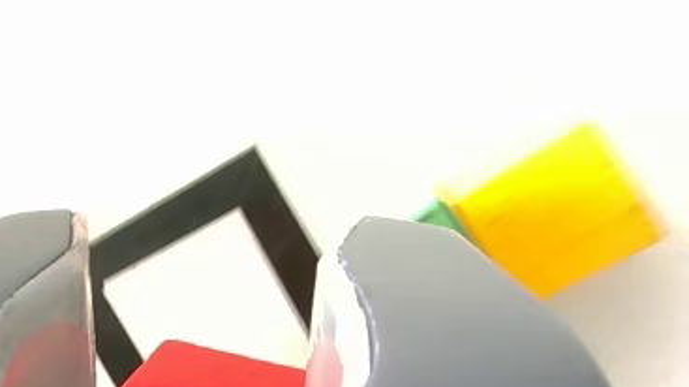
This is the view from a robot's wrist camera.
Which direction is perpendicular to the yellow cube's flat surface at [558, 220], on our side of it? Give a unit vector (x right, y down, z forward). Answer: [0.03, 0.07, -1.00]
